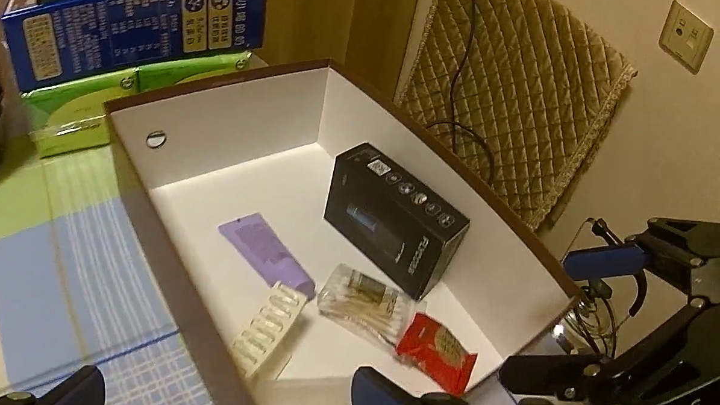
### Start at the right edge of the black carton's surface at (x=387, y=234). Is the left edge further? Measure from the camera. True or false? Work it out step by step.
Normal (right, down, forward): x=-0.67, y=0.37, z=-0.65
Result: True

